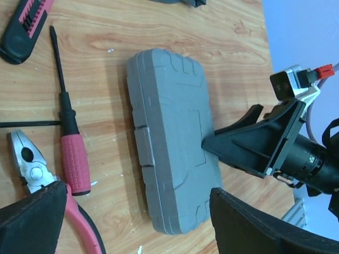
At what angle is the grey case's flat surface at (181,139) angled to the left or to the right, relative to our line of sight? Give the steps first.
Normal (right, down, forward): (0.79, -0.18, -0.58)
Result: 56° right
